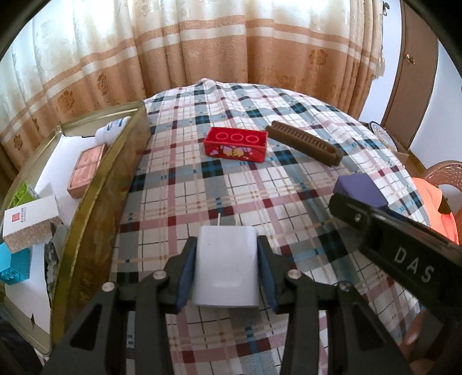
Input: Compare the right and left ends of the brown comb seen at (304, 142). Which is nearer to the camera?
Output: right
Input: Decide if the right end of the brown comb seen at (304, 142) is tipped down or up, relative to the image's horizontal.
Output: down
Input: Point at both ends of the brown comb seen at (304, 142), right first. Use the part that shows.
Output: (340, 161) and (266, 126)
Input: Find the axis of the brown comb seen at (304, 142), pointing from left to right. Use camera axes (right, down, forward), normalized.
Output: x=0.77, y=0.47, z=-0.43
